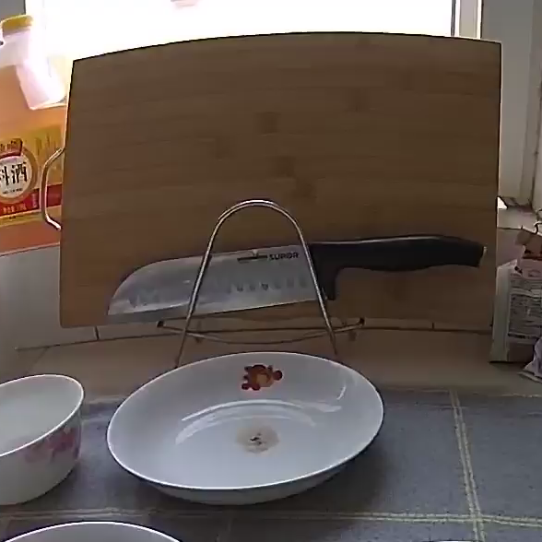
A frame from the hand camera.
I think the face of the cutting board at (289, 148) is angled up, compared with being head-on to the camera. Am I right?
Yep
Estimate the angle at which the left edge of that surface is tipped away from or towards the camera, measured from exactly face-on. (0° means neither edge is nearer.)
7° away
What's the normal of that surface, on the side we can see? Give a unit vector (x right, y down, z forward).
(-0.14, -0.08, -0.99)
